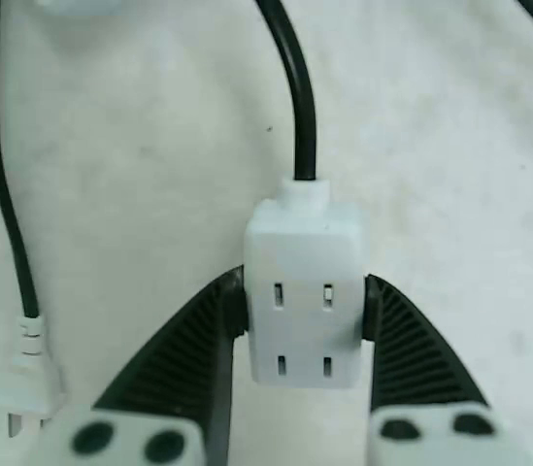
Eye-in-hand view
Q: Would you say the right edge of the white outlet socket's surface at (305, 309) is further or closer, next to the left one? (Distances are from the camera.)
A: closer
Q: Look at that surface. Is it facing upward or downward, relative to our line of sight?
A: down
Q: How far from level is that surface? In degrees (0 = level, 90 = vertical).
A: 3 degrees
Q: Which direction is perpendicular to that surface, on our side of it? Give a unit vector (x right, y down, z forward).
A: [-0.21, 0.36, -0.91]
